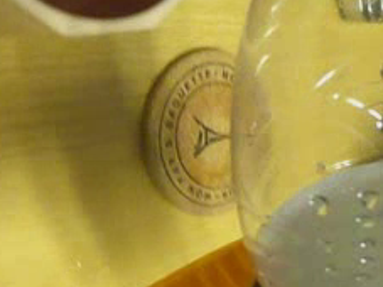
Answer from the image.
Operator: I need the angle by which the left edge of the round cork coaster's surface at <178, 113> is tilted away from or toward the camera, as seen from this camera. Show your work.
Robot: Normal (right, down, forward): x=0.68, y=-0.07, z=-0.73
Result: Toward by 42 degrees.
